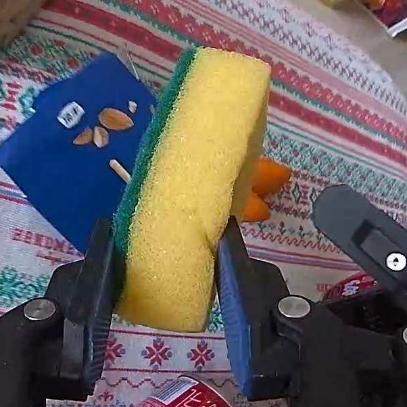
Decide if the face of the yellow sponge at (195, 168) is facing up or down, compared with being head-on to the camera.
Up
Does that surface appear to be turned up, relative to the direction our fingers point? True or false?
True
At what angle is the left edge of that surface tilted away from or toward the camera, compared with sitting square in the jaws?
Away by 1°
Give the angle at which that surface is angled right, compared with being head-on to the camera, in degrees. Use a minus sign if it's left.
3
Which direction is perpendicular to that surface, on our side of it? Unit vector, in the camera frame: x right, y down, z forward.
[0.07, -0.22, -0.97]
